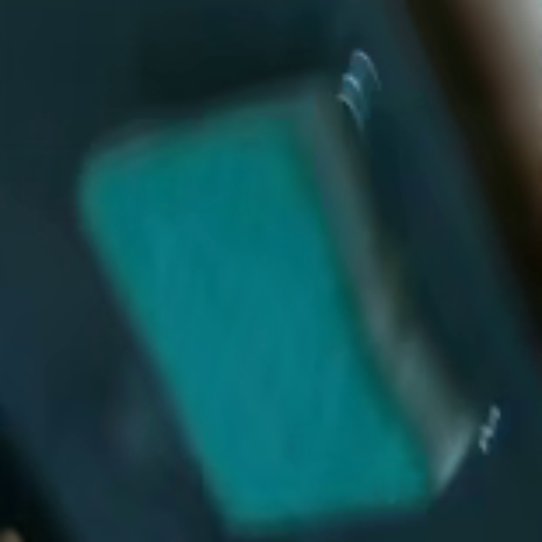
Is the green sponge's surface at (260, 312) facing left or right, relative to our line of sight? left
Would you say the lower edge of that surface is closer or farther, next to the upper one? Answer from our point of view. farther
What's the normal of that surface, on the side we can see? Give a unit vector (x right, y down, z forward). (-0.45, 0.42, -0.79)
